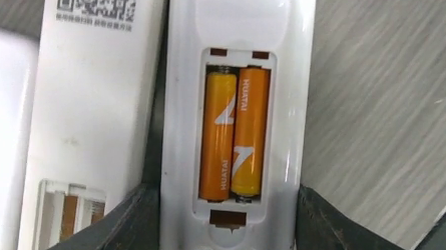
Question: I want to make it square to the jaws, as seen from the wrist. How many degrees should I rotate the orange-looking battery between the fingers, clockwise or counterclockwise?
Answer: Turn it 4 degrees counterclockwise

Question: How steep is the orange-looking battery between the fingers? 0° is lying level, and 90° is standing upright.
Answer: 0 degrees

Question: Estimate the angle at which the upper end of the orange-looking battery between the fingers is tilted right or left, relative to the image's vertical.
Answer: 3 degrees right

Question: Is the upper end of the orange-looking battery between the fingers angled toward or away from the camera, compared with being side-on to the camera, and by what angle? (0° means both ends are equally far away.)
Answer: 5 degrees toward the camera

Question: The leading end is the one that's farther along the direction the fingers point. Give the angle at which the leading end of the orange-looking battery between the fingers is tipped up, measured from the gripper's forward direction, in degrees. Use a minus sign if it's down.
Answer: 46

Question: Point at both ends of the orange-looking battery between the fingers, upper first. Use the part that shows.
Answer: column 221, row 67 and column 215, row 200

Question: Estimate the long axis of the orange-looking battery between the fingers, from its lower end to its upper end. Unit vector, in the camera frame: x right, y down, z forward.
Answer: [0.05, -1.00, -0.05]

